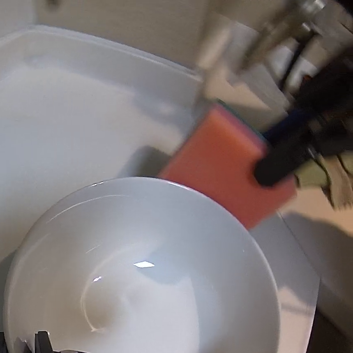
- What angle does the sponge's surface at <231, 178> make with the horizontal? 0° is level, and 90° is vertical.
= 81°.
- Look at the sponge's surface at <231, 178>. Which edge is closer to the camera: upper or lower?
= Upper.
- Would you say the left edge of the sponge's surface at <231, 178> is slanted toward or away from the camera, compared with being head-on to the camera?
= Away.
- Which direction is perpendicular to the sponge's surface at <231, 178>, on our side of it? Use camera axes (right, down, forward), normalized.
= x=-0.32, y=0.45, z=-0.83
